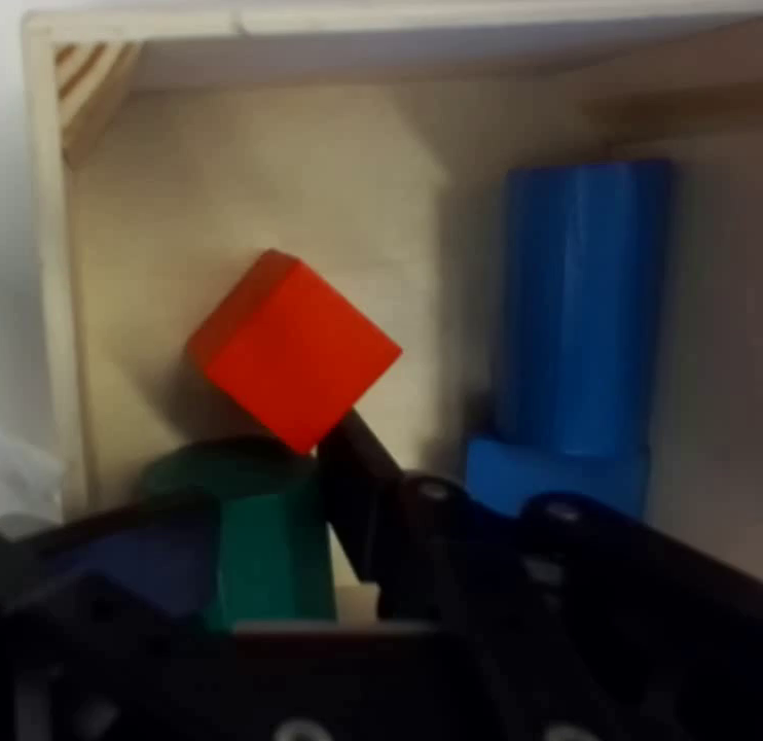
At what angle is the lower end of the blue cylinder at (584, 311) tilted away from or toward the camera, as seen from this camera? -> 10 deg away from the camera
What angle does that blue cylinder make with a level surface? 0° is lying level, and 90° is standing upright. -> 2 deg
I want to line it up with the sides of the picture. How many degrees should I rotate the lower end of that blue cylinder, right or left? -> Turn it 3 deg right
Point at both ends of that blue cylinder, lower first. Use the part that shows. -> (576, 455) and (592, 163)
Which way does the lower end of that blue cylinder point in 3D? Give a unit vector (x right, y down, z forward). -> (0.01, 0.97, 0.24)
